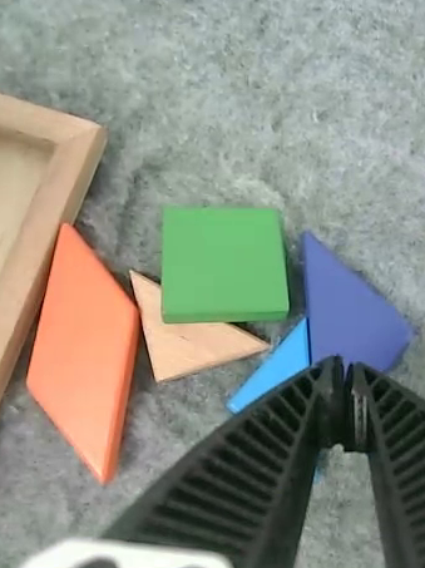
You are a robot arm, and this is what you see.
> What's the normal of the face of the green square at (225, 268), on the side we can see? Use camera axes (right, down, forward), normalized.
[-0.05, -0.36, -0.93]
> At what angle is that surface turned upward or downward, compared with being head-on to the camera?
23 deg up
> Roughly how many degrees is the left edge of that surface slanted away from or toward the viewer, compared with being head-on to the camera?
2 deg away
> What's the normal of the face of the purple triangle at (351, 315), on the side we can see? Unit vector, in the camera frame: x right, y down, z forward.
[-0.09, -0.27, -0.96]
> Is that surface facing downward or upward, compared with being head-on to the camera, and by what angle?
12 deg up
